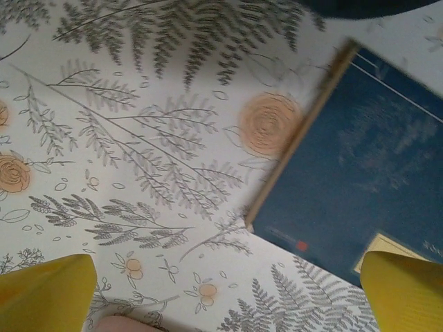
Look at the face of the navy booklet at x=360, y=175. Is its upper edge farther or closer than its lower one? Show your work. Normal (right, down, forward): (0.00, 0.24, -0.97)
Result: closer
